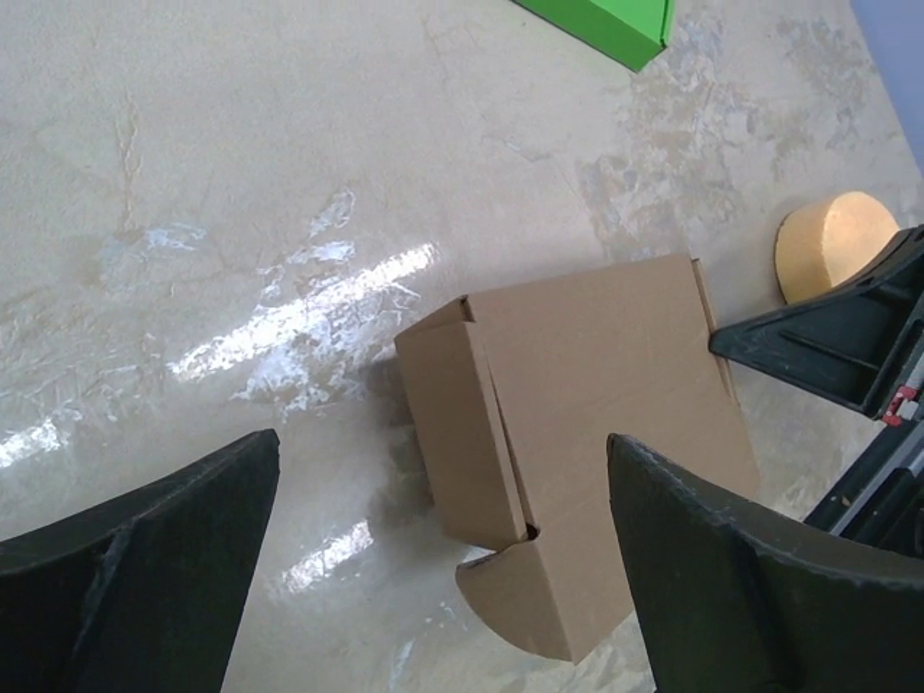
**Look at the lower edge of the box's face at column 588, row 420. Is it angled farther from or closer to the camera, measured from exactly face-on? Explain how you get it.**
Normal (right, down, forward): x=0.60, y=-0.21, z=-0.77
Result: Closer to the camera

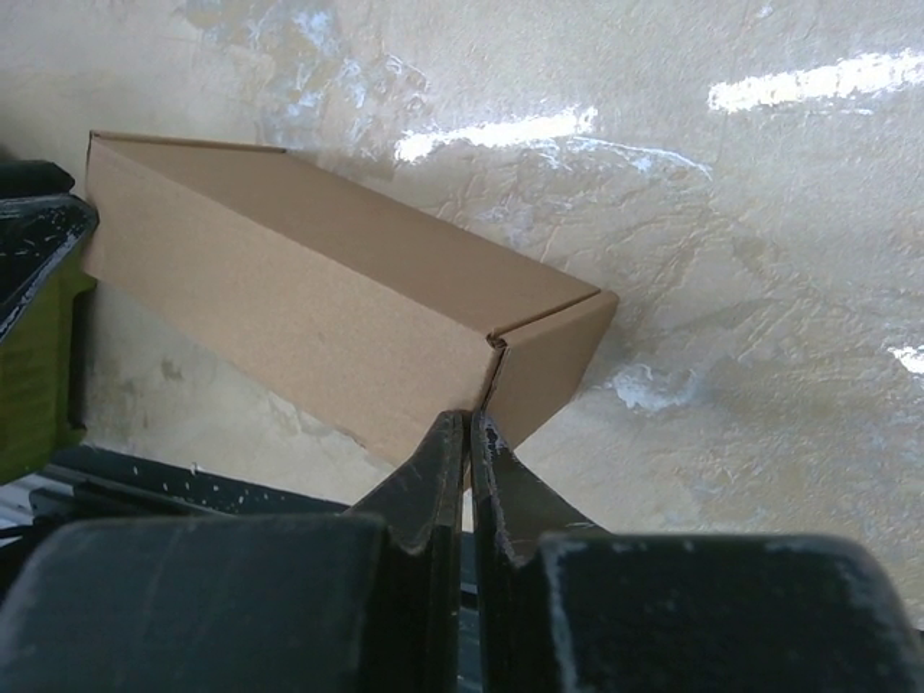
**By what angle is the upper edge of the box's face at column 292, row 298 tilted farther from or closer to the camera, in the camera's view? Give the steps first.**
Normal (right, down, forward): x=-0.51, y=0.17, z=-0.84
Result: Closer to the camera by 9 deg

